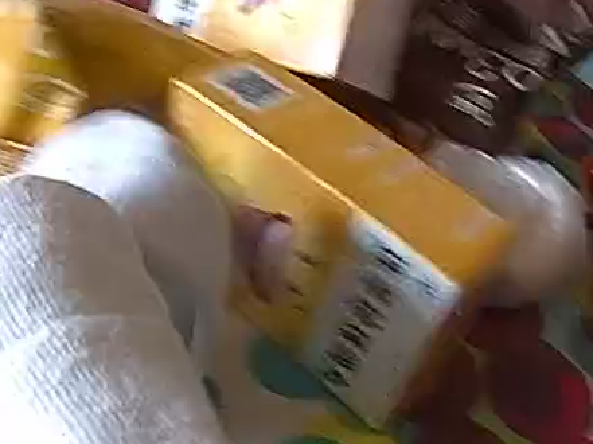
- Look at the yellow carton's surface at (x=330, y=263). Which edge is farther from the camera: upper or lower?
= The lower edge
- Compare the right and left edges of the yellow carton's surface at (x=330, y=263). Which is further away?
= The left edge
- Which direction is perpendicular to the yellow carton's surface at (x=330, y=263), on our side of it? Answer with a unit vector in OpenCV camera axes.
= (-0.61, 0.35, -0.71)
